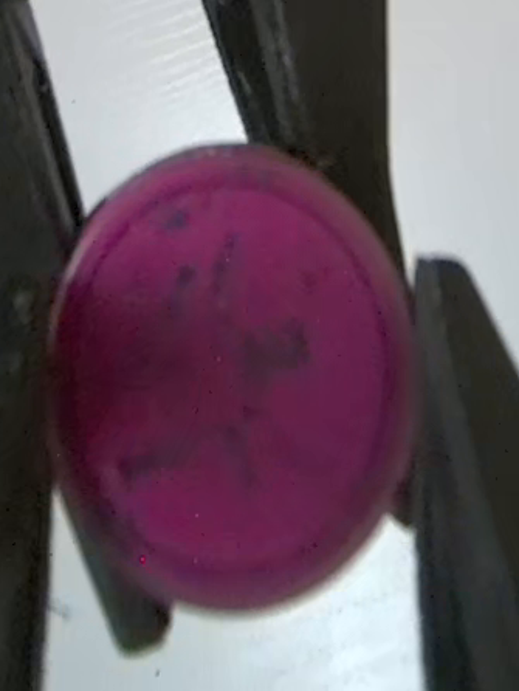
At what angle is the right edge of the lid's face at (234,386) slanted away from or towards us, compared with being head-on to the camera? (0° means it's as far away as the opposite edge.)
2 deg away
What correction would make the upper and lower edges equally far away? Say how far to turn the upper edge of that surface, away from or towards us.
Turn it 16 deg away from us
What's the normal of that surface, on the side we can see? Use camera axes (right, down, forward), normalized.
x=0.05, y=0.25, z=-0.97
